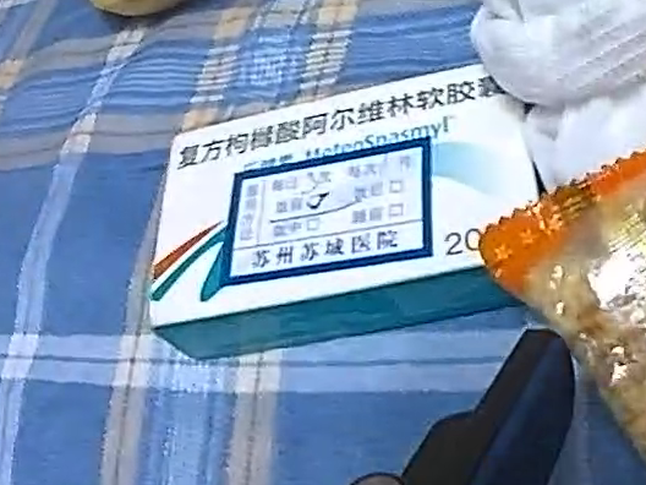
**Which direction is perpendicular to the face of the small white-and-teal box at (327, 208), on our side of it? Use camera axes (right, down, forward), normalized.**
[-0.41, -0.48, -0.78]

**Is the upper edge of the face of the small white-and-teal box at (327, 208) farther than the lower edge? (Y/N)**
Y

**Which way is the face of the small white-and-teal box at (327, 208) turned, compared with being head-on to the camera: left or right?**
left

